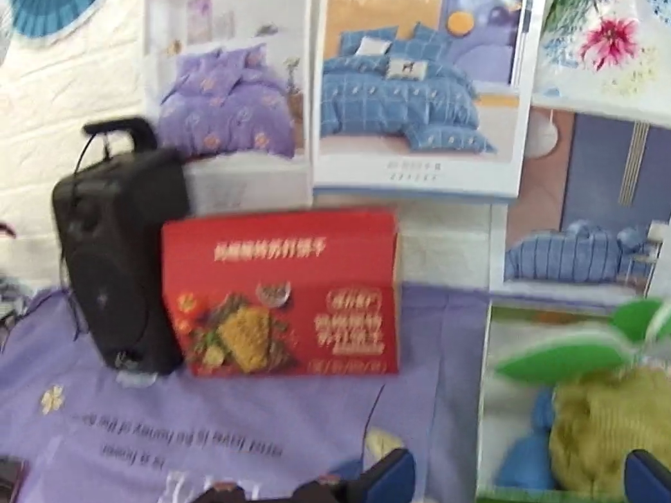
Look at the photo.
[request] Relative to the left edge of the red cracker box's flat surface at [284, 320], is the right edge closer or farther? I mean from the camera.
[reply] closer
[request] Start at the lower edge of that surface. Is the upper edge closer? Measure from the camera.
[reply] yep
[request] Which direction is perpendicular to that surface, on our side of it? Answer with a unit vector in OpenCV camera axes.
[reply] (-0.15, 0.45, -0.88)
